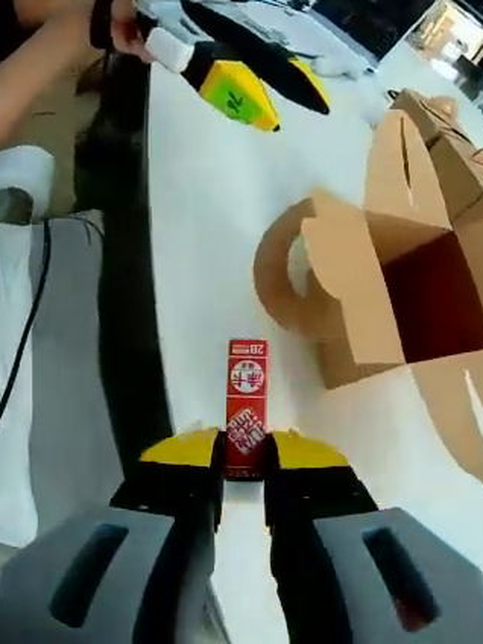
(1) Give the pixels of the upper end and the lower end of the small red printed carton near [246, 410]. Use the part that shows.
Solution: [248, 339] and [245, 480]
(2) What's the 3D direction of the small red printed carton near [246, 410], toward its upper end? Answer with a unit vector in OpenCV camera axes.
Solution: (0.02, -0.93, 0.37)
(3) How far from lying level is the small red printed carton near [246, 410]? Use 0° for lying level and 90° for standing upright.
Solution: 1°
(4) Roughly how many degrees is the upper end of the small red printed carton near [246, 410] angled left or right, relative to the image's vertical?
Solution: 1° right
